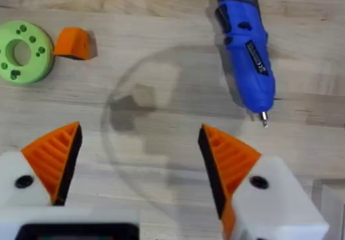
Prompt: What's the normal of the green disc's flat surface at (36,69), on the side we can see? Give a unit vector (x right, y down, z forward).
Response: [0.11, 0.19, -0.98]

